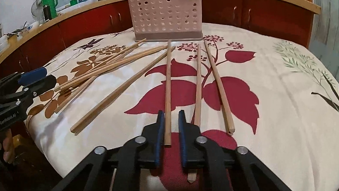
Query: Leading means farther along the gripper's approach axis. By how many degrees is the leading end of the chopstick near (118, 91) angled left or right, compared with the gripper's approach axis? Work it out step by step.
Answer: Ends: right (167, 52); left (72, 133)
Axis, left to right (right, down, forward): (0.50, -0.61, 0.61)
Fingers: (0.01, -0.36, 0.93)
Result: 32 deg right
